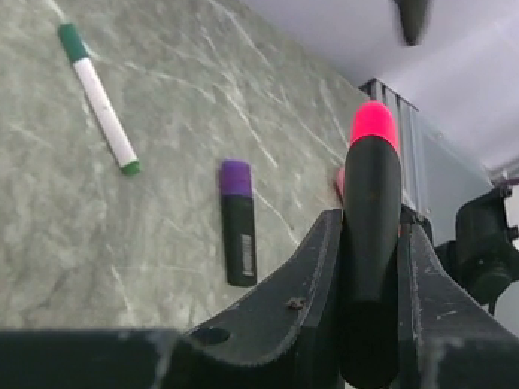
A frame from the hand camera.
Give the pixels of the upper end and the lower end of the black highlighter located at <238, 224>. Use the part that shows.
<233, 161> and <243, 287>

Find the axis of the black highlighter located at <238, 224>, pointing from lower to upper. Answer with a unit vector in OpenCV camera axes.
x=-0.09, y=-0.91, z=0.40

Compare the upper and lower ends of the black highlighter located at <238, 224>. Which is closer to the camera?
Lower.

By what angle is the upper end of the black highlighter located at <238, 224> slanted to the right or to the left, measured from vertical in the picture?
5° left.

